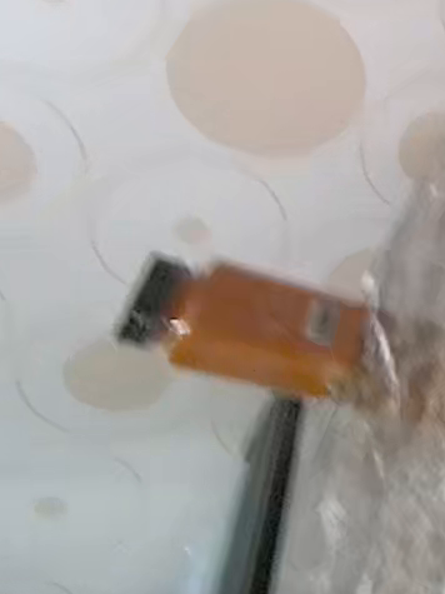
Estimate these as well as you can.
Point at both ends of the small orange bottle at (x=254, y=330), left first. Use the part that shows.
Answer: (x=133, y=292) and (x=363, y=364)
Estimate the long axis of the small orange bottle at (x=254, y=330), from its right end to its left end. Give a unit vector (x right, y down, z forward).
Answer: x=-0.92, y=-0.39, z=-0.07
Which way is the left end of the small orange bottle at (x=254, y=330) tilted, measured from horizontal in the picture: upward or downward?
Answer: up
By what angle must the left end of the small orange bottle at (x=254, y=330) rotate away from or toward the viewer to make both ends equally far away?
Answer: turn it away from the viewer by 6°
